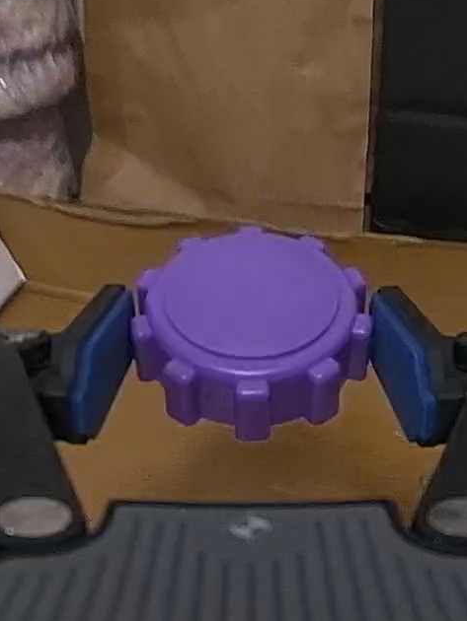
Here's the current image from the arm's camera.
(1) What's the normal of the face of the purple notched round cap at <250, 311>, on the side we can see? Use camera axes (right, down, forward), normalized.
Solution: [-0.02, -0.64, -0.77]
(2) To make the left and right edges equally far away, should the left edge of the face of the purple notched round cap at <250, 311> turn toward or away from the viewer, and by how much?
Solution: 0 degrees
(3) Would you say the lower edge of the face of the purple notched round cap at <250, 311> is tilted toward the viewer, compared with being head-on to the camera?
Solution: yep
